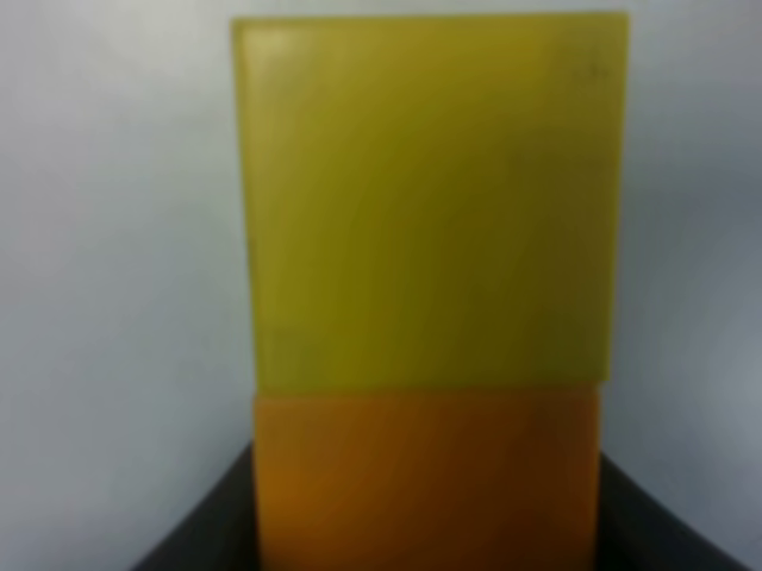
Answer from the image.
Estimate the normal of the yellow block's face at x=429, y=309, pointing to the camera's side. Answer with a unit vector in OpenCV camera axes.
x=0.02, y=0.26, z=-0.96
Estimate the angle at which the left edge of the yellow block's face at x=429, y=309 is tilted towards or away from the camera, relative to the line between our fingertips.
0 degrees.
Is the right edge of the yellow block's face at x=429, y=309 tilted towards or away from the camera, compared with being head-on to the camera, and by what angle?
5 degrees away.
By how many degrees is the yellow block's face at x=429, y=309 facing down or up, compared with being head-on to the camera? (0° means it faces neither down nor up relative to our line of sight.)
17 degrees down.
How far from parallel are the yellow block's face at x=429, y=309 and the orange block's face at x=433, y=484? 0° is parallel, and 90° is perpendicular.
2 degrees.
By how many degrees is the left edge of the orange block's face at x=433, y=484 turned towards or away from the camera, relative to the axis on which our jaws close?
1 degree away.
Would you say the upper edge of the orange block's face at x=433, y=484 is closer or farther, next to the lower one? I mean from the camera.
Closer.
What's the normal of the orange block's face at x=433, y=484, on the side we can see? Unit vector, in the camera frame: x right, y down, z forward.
x=0.01, y=0.23, z=-0.97
